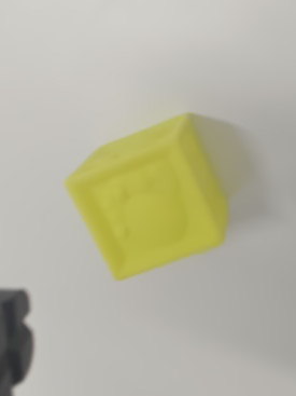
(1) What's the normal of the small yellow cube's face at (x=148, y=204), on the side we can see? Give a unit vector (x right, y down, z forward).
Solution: (-0.18, 0.33, -0.93)
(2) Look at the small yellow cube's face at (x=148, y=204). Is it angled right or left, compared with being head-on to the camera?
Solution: Left
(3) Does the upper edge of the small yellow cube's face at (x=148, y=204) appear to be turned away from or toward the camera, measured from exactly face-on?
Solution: Toward
